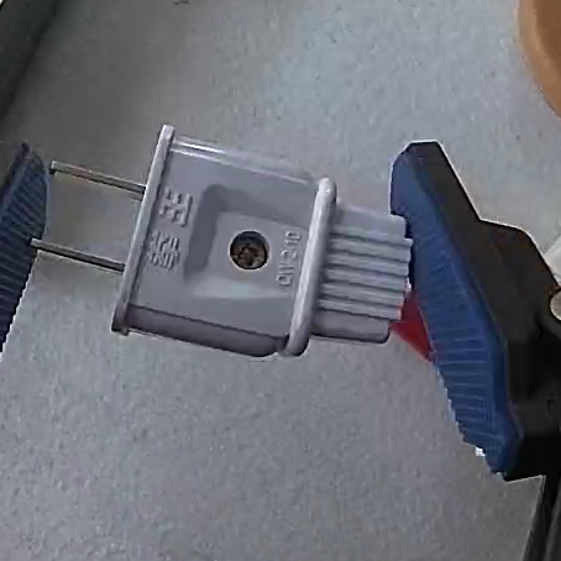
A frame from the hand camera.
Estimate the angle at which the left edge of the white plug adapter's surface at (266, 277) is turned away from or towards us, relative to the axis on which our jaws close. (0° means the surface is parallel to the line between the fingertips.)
2° towards us
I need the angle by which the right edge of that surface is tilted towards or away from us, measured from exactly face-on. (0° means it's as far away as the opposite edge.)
6° away from us
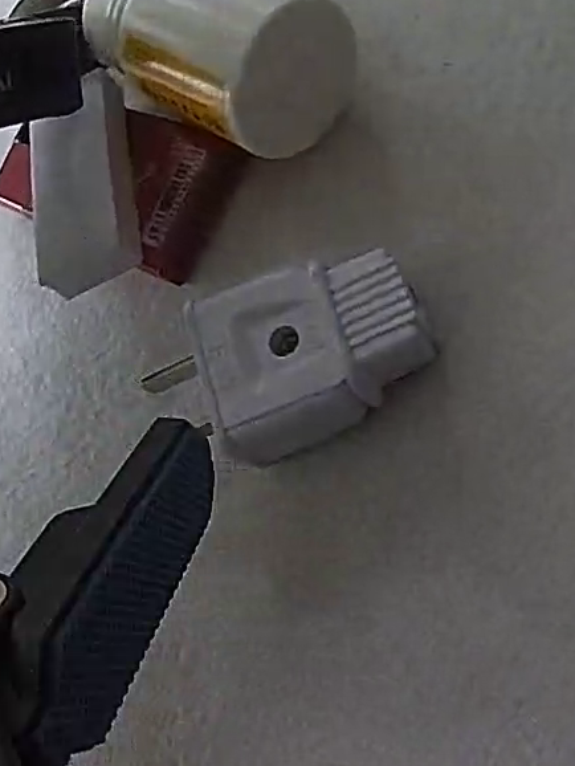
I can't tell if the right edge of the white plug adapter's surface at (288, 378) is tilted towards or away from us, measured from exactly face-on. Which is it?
Towards us
